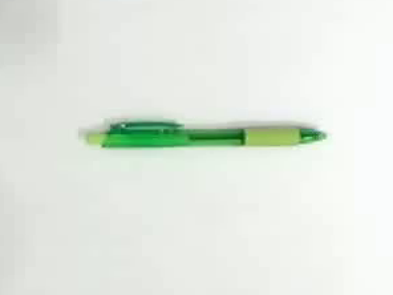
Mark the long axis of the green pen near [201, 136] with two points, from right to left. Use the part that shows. [324, 138] and [85, 134]
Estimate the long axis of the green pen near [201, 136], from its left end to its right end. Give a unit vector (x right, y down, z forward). x=0.96, y=0.02, z=0.27
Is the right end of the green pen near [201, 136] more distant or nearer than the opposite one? More distant.
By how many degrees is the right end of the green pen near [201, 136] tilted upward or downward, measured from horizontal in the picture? 1° down.
